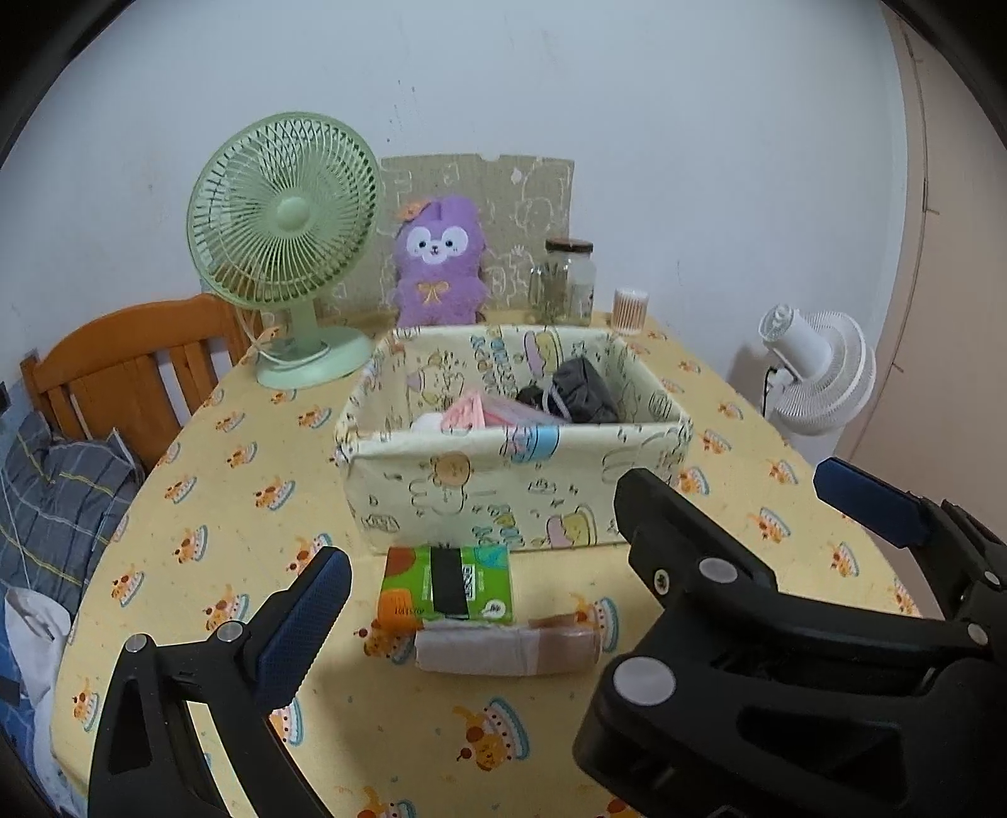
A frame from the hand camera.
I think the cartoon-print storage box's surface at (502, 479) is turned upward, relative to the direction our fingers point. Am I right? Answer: No.
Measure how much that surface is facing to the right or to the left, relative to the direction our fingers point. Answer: To the right by 7 degrees.
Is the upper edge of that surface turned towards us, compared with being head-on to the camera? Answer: Yes.
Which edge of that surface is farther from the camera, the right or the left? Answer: The right edge.
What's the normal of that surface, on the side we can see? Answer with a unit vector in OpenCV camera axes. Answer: x=0.11, y=0.53, z=-0.84
